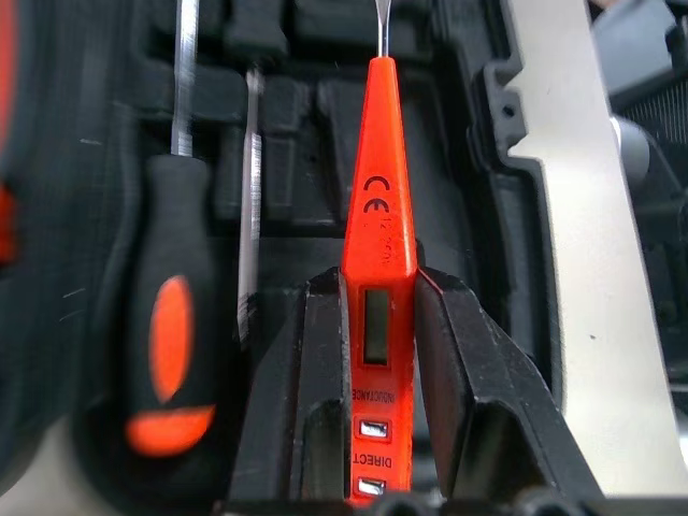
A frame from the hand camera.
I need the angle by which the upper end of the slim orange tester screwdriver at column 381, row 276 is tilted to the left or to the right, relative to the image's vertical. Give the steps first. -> Ends: upper column 383, row 55; lower column 379, row 506
Result: 1° right
